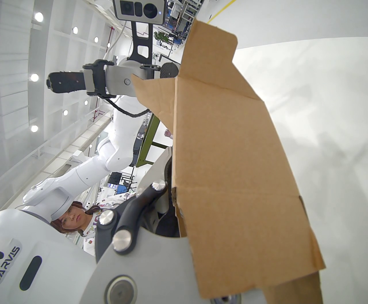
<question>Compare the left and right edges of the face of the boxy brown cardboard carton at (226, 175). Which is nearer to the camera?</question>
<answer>The left edge.</answer>
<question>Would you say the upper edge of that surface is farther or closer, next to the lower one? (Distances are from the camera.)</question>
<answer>Farther.</answer>
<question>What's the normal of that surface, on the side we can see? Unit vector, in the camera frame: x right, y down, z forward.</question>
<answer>x=0.14, y=-0.39, z=-0.91</answer>
